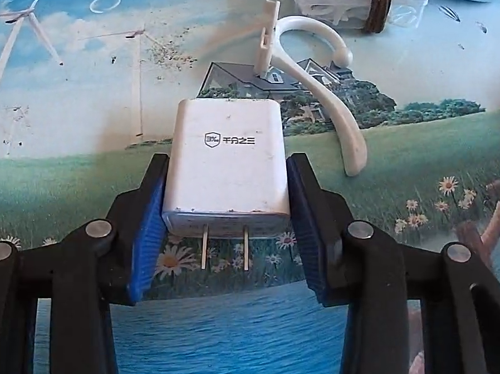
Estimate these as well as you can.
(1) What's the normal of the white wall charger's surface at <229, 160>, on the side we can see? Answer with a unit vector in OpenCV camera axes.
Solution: [0.09, -0.37, -0.93]
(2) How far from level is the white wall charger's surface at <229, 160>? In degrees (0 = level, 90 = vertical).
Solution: 4 degrees
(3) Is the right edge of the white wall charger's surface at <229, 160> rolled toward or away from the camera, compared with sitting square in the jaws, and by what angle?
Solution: away from the camera by 1 degree
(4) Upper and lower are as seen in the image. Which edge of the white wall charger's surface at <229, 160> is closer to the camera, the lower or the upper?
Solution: the lower edge
